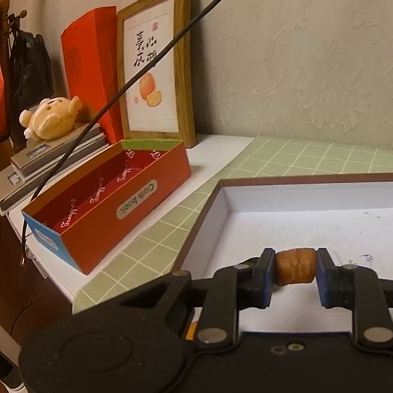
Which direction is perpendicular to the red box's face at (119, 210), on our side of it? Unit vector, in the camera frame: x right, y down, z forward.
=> (0.79, 0.13, -0.59)
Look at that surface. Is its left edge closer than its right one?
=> Yes.
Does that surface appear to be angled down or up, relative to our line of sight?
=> Down.
